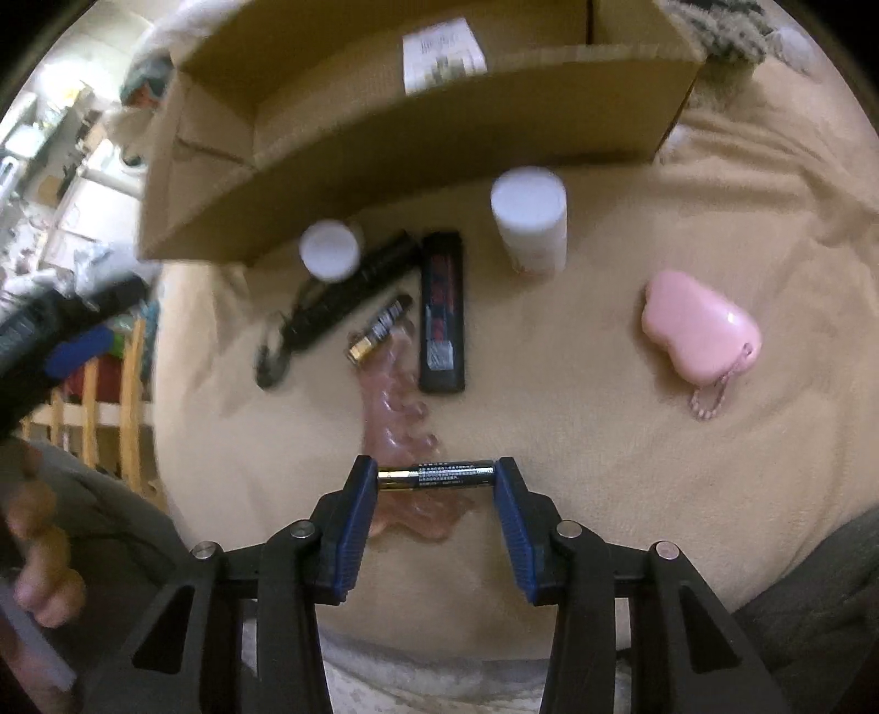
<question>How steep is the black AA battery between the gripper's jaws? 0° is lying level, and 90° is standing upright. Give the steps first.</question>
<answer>Ends: left (x=377, y=481); right (x=495, y=471)
Axis, right to left (right, down, forward): (-1.00, 0.09, -0.03)
Up: (-0.35, -0.19, -0.92)
Result: 21°</answer>
